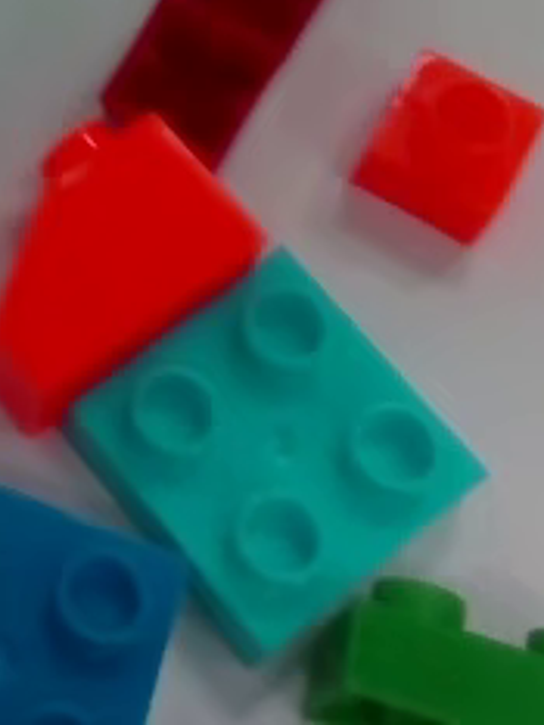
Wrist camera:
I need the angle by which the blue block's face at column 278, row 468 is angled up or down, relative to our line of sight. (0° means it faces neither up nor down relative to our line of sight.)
14 degrees up
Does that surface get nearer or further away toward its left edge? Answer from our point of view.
Nearer
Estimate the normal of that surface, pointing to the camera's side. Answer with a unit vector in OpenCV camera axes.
[0.21, -0.28, -0.94]
